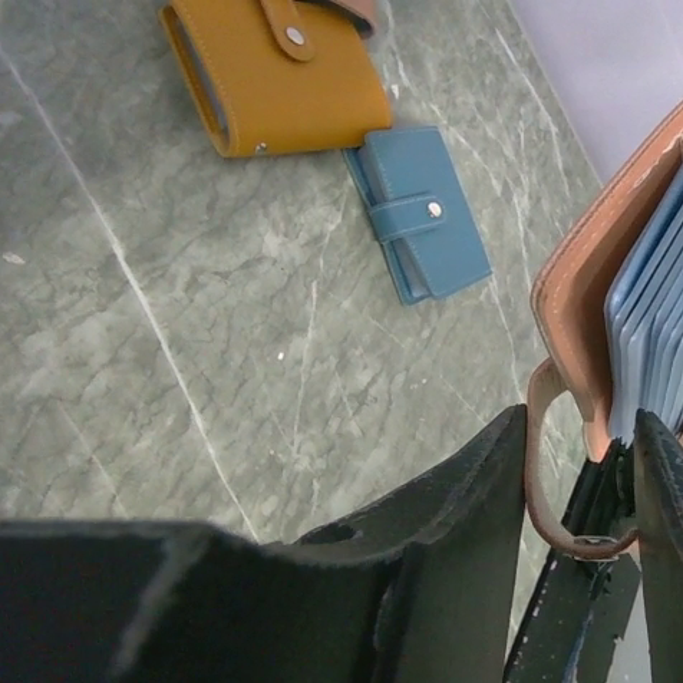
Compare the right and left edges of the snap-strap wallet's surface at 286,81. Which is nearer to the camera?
left
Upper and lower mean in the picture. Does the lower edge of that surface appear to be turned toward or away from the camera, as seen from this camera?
toward
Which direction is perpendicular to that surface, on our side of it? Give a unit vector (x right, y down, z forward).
[0.55, -0.18, -0.81]
